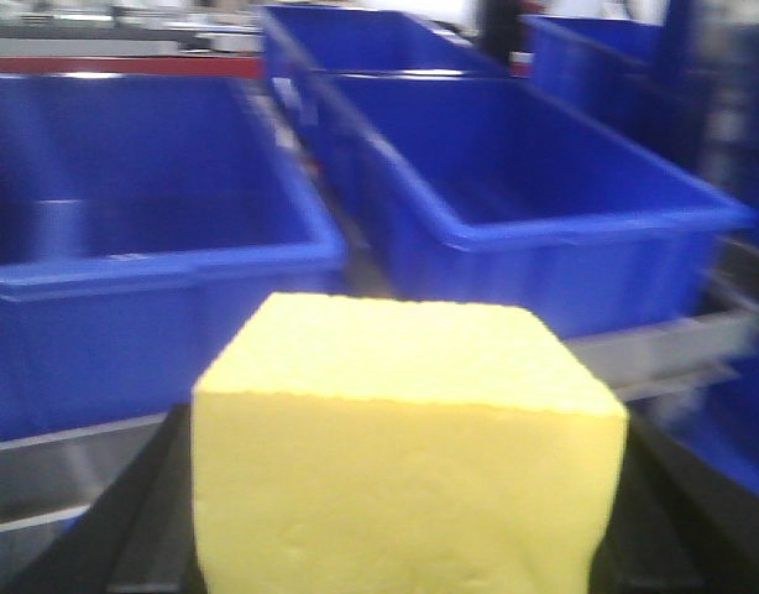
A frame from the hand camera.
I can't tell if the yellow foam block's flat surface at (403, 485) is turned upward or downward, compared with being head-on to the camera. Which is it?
down
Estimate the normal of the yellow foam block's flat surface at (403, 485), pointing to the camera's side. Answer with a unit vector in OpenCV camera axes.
x=-0.01, y=0.38, z=-0.92
